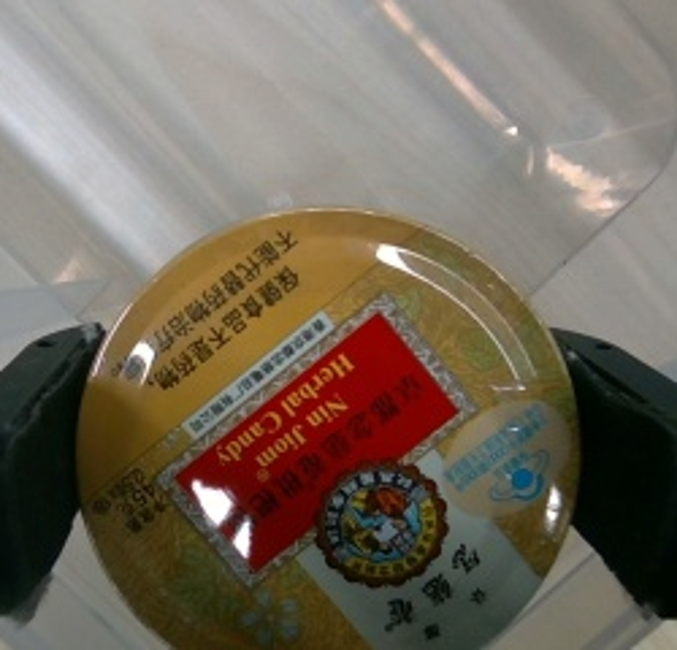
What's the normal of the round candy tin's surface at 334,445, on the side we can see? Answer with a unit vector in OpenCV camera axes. (0.13, 0.06, -0.99)
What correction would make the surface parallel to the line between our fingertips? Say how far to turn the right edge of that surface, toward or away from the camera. 0 deg
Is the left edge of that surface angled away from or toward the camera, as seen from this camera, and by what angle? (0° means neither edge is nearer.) Toward by 7 deg
